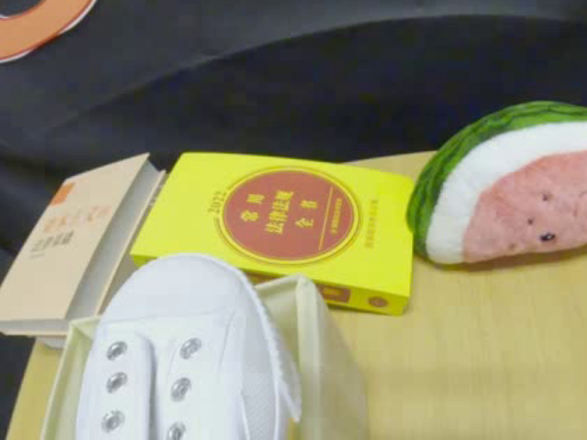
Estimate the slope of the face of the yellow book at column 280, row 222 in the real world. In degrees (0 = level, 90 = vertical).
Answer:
23°.
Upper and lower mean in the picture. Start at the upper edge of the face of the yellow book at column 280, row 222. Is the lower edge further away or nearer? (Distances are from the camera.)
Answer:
Nearer.
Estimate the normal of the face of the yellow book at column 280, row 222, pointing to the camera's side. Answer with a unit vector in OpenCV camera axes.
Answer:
[0.02, -0.66, -0.75]
